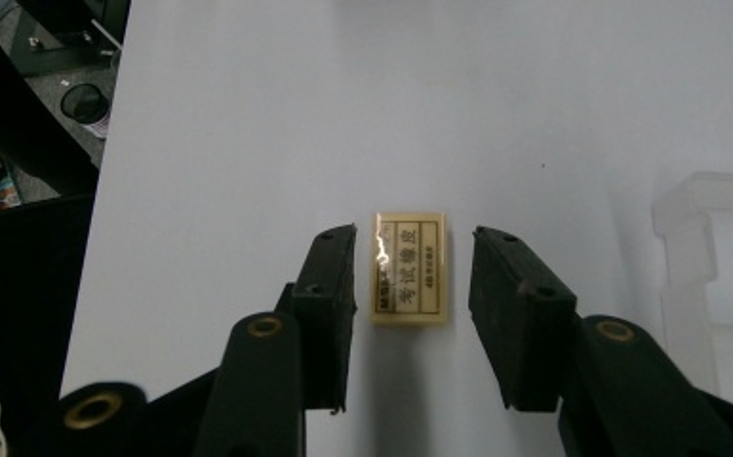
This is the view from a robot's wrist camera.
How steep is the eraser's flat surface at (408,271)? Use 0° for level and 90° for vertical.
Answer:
0 deg
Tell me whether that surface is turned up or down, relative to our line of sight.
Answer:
up
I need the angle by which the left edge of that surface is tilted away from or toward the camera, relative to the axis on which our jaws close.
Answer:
away by 5 deg
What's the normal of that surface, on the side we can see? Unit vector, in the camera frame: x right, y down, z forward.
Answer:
x=-0.10, y=-0.32, z=-0.94
